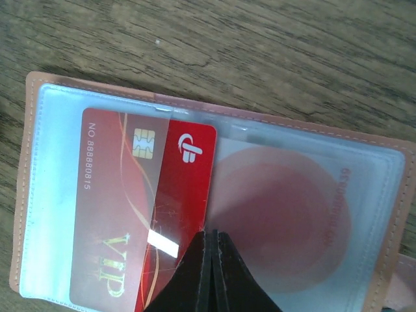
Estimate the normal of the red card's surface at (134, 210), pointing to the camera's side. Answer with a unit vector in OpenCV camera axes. x=-0.14, y=0.11, z=-0.98
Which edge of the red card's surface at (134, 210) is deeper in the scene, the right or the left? The left edge.
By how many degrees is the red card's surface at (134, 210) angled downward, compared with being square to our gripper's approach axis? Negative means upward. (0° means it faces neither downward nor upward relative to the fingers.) -19
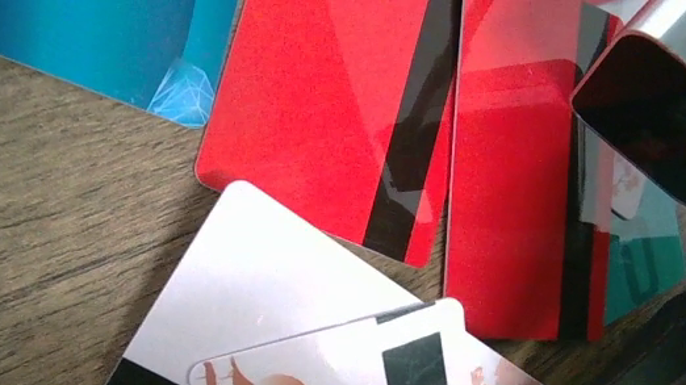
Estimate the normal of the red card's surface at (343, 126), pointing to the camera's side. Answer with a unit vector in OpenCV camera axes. x=0.46, y=-0.16, z=-0.87
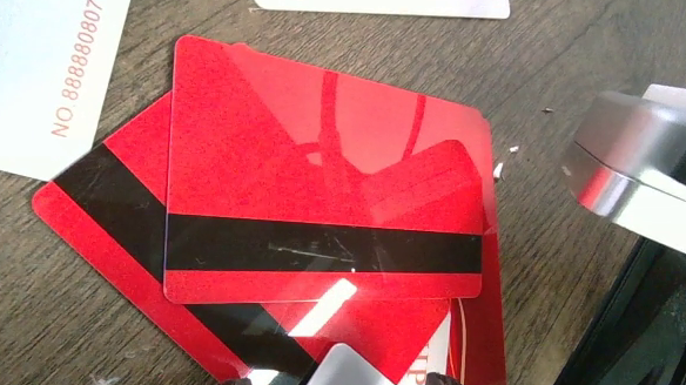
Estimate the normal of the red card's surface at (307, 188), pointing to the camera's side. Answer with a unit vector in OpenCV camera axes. x=0.52, y=-0.11, z=-0.85
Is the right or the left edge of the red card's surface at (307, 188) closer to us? The left edge.
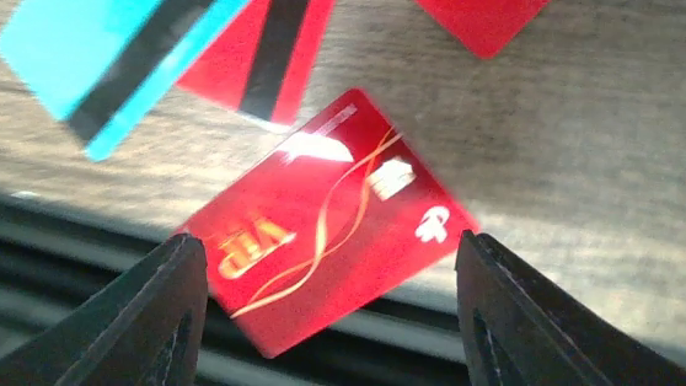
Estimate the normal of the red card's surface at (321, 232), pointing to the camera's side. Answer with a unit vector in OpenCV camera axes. x=-0.23, y=0.41, z=-0.88
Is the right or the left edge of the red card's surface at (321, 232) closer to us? The right edge.
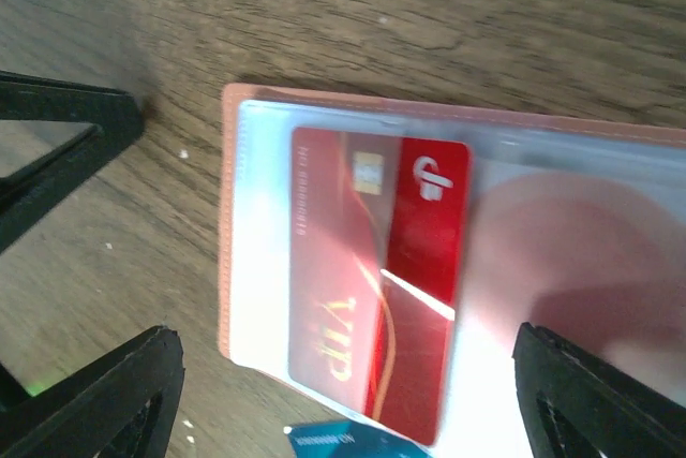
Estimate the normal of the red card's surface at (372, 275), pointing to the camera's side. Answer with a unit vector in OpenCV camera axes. x=-0.50, y=0.23, z=-0.83
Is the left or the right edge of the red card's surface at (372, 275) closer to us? The right edge.
